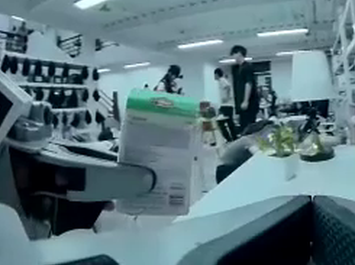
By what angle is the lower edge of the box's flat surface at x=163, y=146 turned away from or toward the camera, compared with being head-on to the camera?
7 deg away from the camera
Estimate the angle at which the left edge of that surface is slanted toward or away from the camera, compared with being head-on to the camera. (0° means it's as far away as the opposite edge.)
4 deg toward the camera
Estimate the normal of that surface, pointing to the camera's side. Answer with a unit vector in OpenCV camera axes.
x=0.13, y=0.06, z=-0.99
